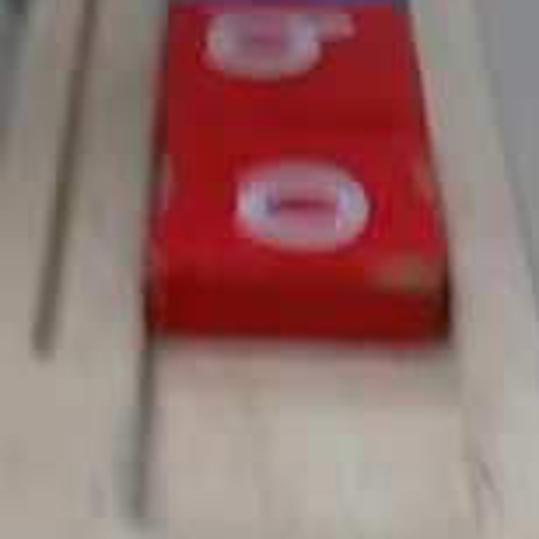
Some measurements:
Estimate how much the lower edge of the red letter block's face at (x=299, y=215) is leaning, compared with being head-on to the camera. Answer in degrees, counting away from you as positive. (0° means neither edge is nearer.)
-59
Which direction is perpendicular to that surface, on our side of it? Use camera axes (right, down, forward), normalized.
x=0.01, y=-0.84, z=-0.55
